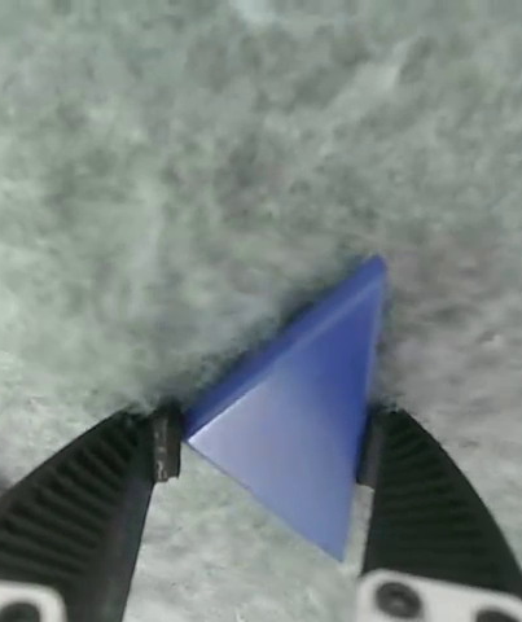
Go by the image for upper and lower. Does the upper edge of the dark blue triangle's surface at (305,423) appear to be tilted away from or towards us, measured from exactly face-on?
towards us
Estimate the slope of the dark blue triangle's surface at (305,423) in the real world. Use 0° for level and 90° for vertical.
2 deg
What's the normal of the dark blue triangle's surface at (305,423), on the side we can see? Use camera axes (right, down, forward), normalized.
[0.05, 0.49, -0.87]
